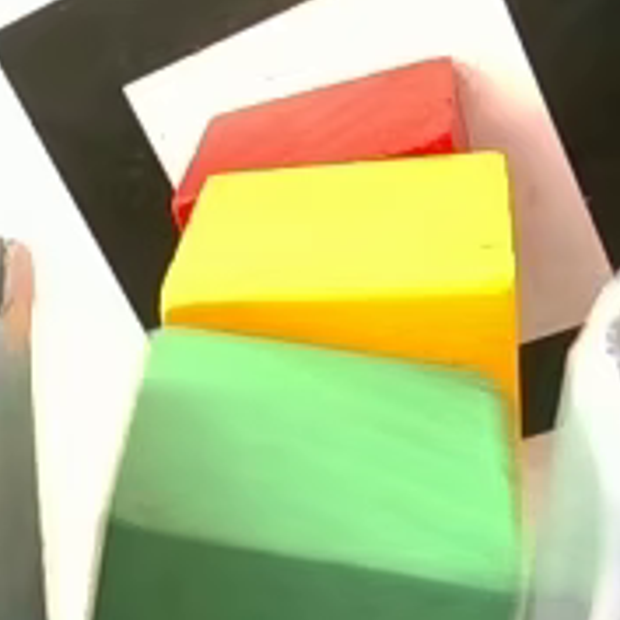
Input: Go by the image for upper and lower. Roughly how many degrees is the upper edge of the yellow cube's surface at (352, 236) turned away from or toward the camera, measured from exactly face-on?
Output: 65° away
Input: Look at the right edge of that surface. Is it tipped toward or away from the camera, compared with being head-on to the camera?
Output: toward
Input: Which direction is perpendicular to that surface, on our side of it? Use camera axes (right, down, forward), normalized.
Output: [-0.11, -0.88, -0.47]
